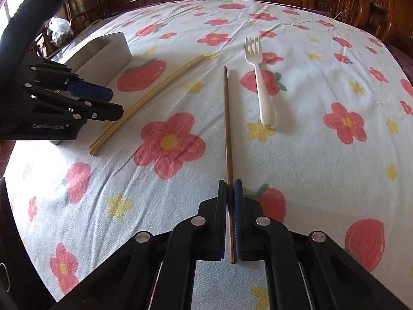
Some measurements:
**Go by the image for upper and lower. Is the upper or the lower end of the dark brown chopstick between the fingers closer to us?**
the lower end

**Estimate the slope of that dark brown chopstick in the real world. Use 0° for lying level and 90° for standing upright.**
2°

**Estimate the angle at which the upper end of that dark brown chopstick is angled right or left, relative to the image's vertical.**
left by 2°

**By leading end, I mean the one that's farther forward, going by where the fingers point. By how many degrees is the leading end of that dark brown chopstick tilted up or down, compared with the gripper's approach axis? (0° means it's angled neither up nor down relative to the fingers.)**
up by 40°

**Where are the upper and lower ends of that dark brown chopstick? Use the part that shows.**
(225, 65) and (233, 263)

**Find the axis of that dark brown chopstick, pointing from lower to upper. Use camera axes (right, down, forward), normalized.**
x=0.03, y=-0.86, z=0.51

